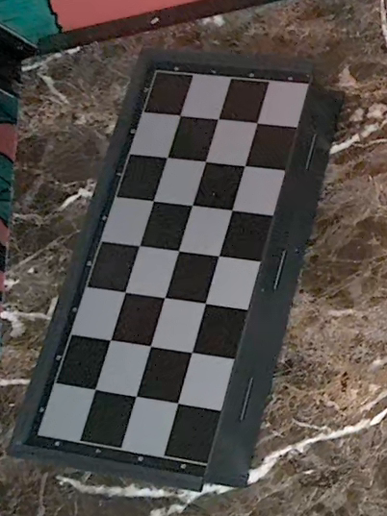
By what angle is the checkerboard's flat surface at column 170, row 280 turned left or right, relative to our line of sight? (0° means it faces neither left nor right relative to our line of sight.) 42 degrees left
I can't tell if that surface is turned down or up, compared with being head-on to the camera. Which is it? up
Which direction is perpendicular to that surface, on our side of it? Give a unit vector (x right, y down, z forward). x=-0.62, y=-0.27, z=-0.73
